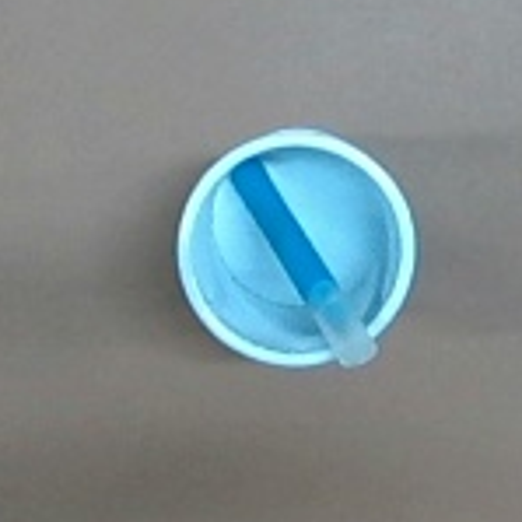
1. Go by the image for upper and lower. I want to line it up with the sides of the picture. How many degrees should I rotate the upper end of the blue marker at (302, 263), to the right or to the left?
Turn it right by 31 degrees.
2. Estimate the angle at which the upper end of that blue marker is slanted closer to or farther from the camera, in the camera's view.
Farther by 43 degrees.
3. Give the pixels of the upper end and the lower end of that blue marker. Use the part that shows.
(242, 162) and (362, 364)
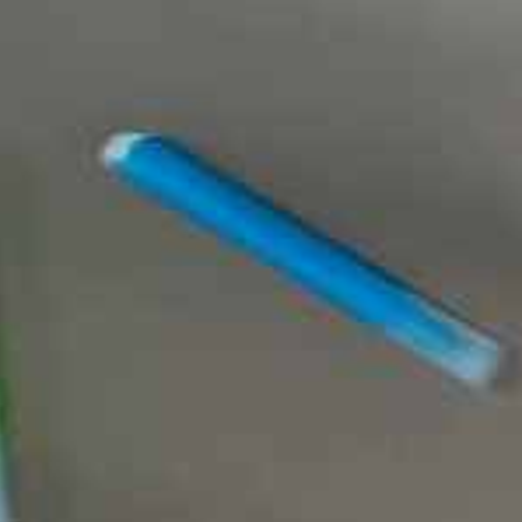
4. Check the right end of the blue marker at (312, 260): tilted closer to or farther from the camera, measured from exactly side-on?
Closer.
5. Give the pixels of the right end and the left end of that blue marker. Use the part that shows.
(497, 373) and (112, 137)
